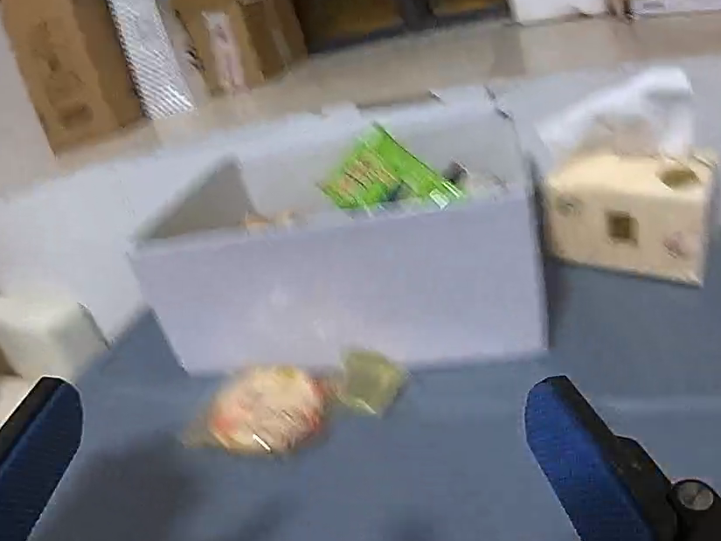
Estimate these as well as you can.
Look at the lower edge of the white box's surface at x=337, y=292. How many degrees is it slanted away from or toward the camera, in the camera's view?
away from the camera by 36 deg
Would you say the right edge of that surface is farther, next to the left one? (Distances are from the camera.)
no
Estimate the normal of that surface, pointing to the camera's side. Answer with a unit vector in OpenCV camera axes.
[-0.18, 0.54, -0.82]
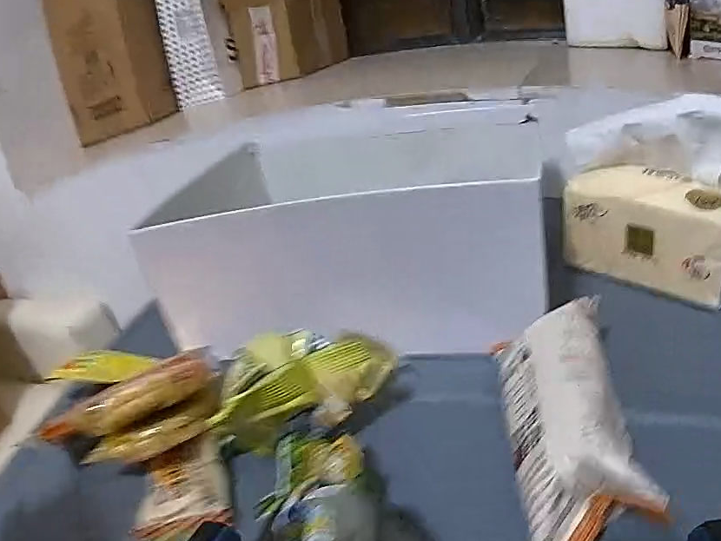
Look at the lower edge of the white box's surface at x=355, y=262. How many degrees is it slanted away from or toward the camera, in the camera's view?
away from the camera by 32 deg
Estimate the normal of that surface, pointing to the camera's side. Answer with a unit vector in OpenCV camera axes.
[-0.26, 0.52, -0.82]
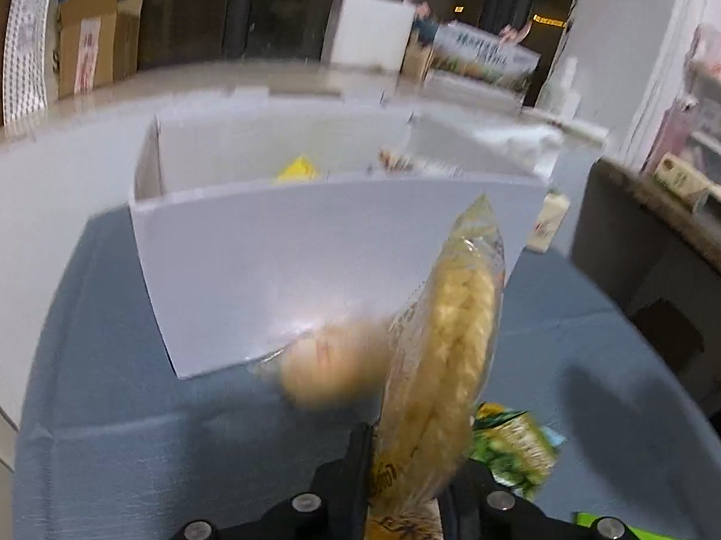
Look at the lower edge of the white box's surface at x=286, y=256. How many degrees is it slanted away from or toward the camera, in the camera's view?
away from the camera by 36 deg
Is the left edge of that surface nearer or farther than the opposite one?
nearer
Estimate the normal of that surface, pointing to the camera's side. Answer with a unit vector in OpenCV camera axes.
[0.43, 0.59, -0.68]
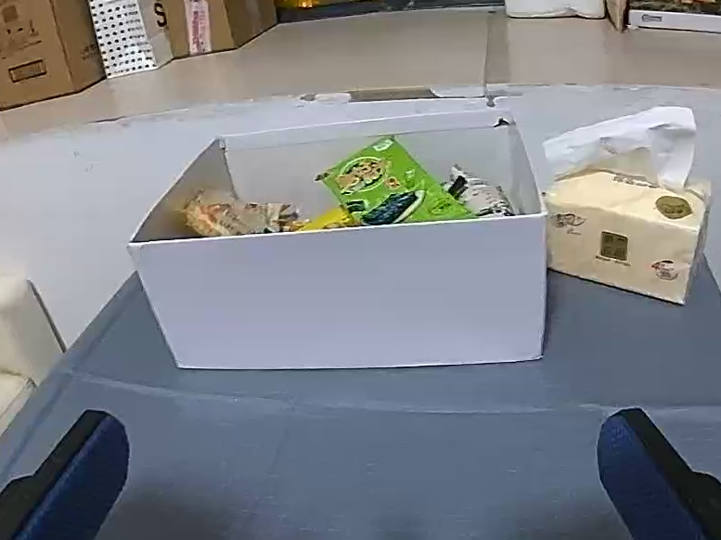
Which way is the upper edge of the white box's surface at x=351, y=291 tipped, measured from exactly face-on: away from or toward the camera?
toward the camera
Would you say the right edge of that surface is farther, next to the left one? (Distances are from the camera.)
no
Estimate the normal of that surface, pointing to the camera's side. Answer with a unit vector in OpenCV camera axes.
[-0.10, 0.58, -0.81]
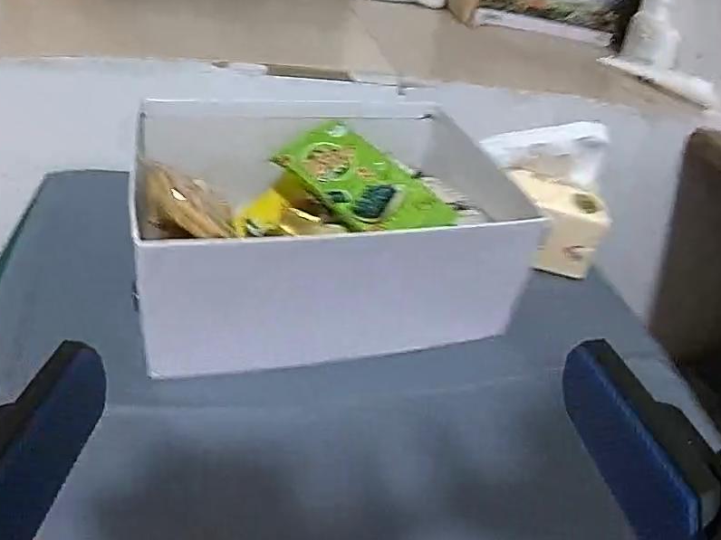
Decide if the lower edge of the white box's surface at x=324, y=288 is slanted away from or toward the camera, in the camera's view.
away from the camera
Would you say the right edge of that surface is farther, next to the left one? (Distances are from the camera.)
yes
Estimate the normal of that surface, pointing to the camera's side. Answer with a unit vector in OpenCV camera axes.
[0.32, 0.65, -0.69]
